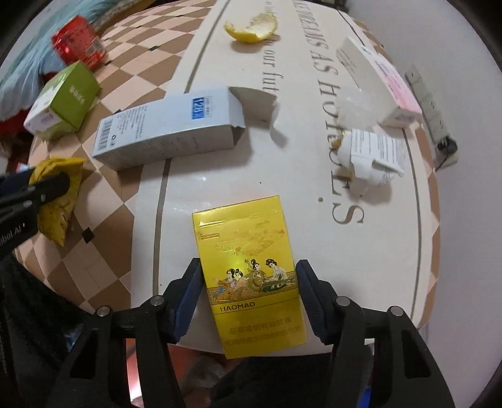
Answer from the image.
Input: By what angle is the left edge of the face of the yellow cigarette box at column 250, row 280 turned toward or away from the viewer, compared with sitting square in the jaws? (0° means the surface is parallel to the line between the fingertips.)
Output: Toward by 2°
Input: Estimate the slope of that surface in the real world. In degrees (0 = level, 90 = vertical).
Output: 1°
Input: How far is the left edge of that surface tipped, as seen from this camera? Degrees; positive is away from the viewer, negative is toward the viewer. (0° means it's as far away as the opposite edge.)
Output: -2
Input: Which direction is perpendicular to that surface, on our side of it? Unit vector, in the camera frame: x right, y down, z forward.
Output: [0.04, -0.21, -0.98]
